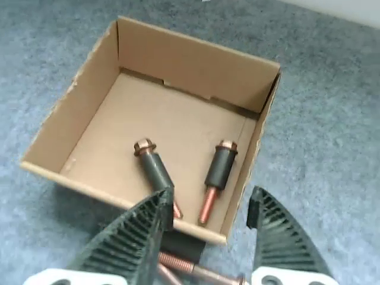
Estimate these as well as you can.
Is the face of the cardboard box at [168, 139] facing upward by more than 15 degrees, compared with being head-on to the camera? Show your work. Normal (right, down, forward): [0.01, -0.39, -0.92]
Result: Yep
